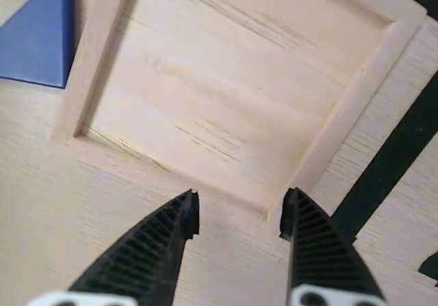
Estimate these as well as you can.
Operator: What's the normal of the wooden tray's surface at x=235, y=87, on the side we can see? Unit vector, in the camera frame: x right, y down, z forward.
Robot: (-0.01, 0.33, -0.94)
